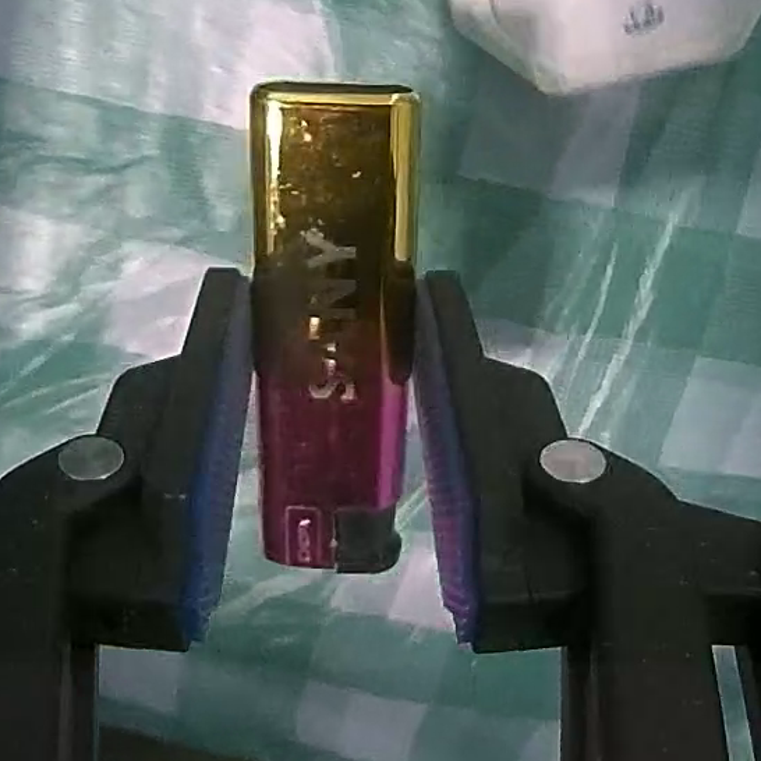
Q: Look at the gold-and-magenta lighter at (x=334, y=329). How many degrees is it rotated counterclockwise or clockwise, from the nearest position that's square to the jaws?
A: 0°
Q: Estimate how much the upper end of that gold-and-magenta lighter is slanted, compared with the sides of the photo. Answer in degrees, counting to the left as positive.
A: 0
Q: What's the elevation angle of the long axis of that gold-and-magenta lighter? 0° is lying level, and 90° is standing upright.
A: 1°
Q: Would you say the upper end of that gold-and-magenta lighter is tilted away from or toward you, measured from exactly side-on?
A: Toward
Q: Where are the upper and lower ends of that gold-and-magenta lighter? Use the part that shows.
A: (x=336, y=83) and (x=332, y=573)
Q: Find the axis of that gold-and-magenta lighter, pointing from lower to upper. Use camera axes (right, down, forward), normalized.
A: [0.02, -0.90, -0.43]
